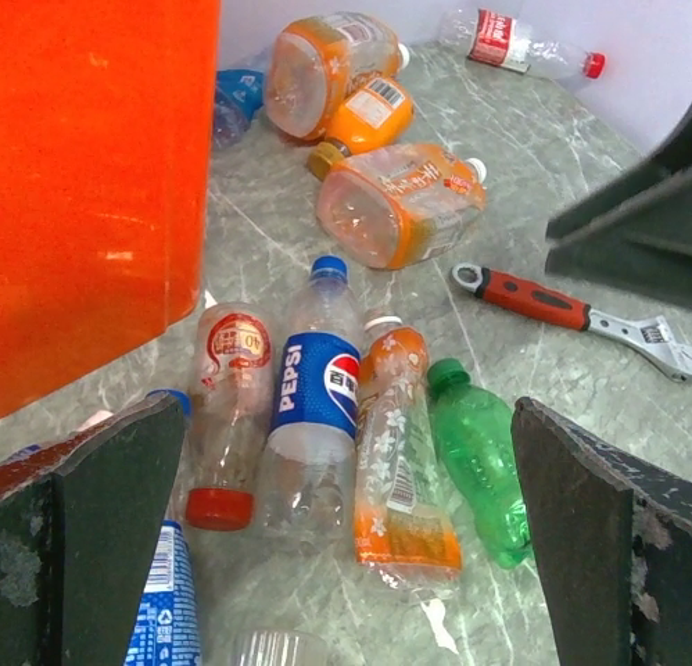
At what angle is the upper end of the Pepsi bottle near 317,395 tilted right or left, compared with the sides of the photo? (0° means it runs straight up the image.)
Right by 5 degrees.
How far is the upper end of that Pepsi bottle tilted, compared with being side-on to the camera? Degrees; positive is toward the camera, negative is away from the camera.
-37
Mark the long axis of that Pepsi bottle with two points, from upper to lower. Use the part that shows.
330,256 and 304,541
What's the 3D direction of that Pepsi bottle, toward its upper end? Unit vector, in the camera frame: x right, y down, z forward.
x=0.04, y=-0.76, z=0.65
